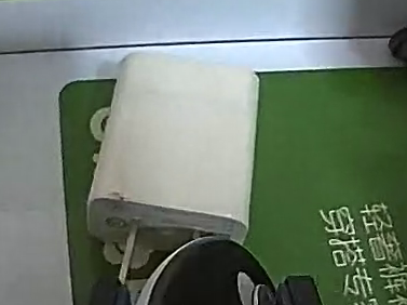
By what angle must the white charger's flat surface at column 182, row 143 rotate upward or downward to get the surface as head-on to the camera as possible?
turn it downward by 34°
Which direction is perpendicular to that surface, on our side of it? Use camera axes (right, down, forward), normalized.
x=0.16, y=-0.54, z=-0.82
